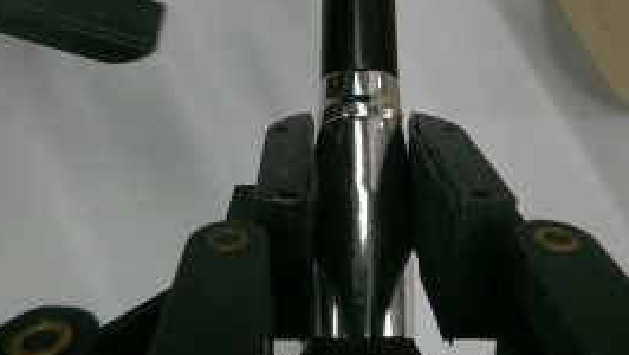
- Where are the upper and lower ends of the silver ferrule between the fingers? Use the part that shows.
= (361, 71) and (361, 338)
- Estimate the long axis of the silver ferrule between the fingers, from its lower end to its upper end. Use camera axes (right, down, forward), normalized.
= [0.02, -0.99, 0.15]
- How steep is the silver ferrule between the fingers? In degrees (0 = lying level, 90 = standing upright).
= 6 degrees
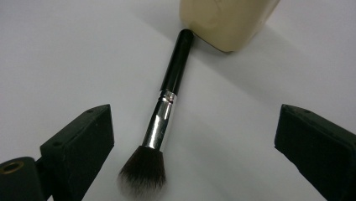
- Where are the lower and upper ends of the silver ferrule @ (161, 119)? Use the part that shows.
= (152, 148) and (169, 91)
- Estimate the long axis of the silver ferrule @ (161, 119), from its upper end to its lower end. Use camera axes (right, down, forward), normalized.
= [-0.24, 0.88, -0.41]
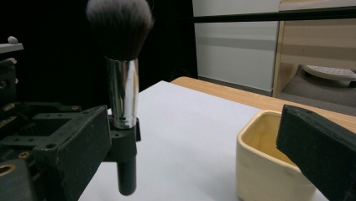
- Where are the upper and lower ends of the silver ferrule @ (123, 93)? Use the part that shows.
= (122, 58) and (125, 128)
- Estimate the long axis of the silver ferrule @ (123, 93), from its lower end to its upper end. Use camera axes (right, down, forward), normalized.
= [0.10, -0.88, -0.47]
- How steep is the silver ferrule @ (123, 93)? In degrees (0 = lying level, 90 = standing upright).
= 75 degrees
